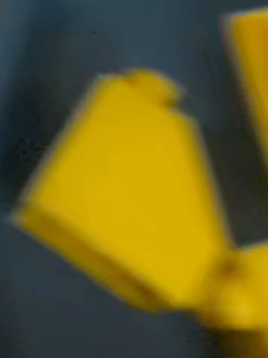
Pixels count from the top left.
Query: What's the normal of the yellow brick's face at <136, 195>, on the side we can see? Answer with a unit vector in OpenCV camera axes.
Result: x=0.25, y=-0.09, z=-0.96
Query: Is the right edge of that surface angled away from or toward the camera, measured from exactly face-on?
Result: away
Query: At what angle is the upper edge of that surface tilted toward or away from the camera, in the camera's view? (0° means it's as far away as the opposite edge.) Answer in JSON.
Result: {"direction": "away", "degrees": 5}
